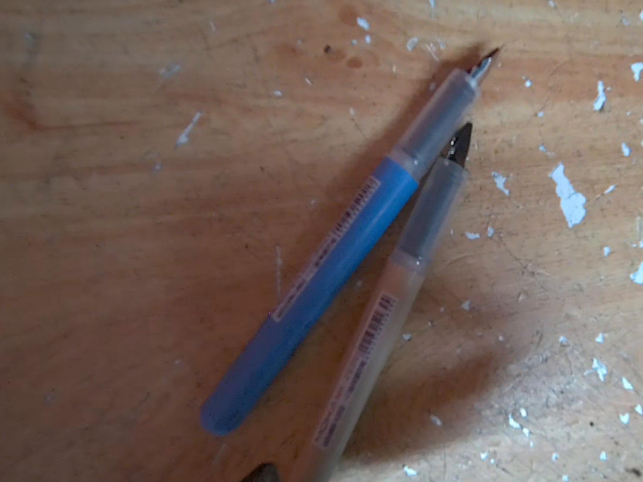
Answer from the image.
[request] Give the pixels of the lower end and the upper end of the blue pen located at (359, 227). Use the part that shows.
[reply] (211, 432) and (491, 43)
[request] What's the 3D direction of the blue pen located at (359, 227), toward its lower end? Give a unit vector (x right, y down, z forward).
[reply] x=-0.59, y=0.80, z=0.08
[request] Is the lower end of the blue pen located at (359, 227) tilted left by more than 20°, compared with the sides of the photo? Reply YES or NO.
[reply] YES
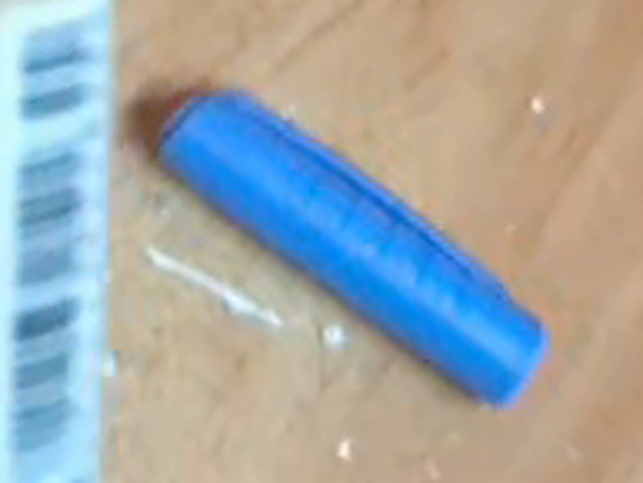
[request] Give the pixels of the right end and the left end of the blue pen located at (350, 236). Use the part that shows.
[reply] (534, 374) and (175, 105)
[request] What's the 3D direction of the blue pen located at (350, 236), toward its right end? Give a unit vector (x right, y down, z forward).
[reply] x=0.81, y=0.56, z=0.14
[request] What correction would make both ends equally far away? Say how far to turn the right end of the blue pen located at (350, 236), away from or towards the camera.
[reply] Turn it towards the camera by 9°
